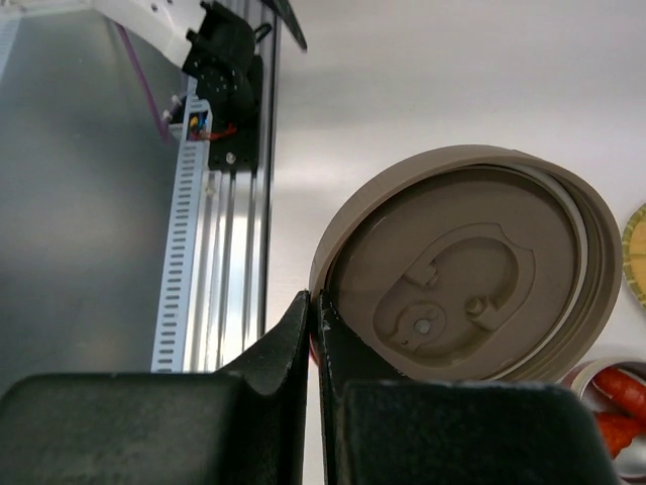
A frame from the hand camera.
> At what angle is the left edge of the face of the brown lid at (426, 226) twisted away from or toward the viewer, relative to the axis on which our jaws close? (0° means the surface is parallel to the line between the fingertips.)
5° toward the viewer
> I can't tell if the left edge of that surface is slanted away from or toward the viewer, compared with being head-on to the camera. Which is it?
toward the viewer
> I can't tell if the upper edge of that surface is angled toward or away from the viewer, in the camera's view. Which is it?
toward the viewer
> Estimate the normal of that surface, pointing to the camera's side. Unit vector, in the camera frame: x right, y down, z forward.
x=0.10, y=0.44, z=-0.89
